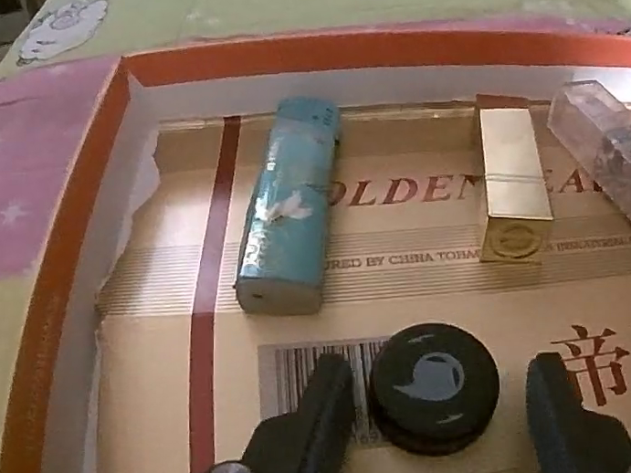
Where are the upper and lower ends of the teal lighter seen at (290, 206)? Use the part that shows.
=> (311, 98) and (273, 315)
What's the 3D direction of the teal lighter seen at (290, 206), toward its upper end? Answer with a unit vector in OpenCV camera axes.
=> x=0.09, y=-0.74, z=0.67
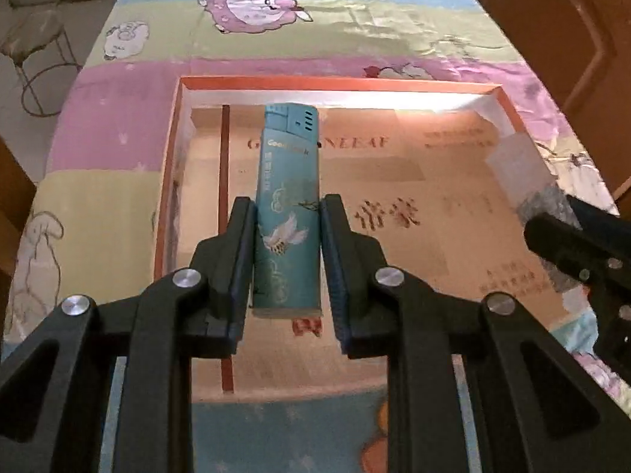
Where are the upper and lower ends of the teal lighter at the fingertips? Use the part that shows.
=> (291, 103) and (286, 319)
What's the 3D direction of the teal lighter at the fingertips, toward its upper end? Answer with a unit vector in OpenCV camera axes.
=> x=-0.01, y=-0.95, z=0.31
